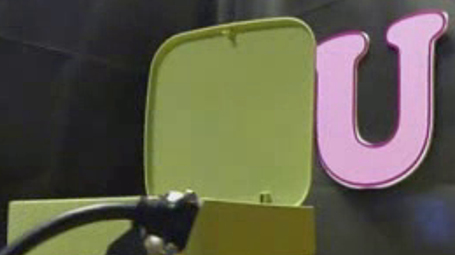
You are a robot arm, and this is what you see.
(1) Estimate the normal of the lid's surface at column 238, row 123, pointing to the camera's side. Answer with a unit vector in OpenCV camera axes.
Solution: (-0.49, -0.06, -0.87)
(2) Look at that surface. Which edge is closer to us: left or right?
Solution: Right.
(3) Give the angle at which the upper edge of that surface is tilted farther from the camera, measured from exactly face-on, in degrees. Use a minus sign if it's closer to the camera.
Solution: 5
